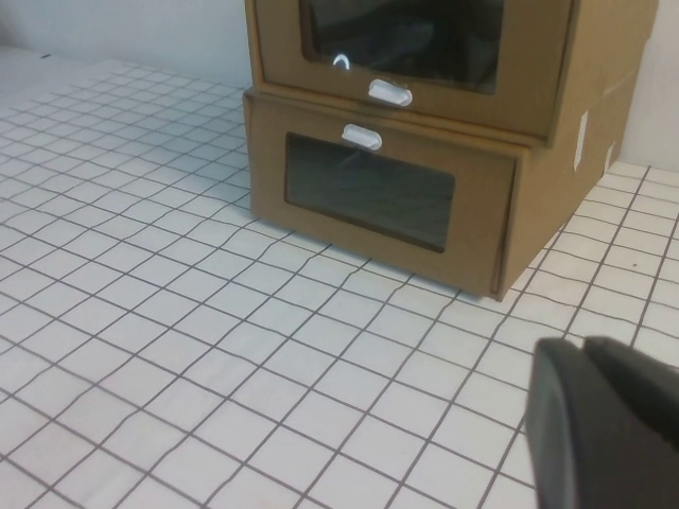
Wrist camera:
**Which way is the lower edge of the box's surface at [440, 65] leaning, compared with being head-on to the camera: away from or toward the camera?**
Away

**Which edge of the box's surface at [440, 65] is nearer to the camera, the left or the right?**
Right

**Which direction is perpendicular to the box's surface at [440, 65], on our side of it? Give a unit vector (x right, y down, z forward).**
(-0.55, 0.50, -0.67)

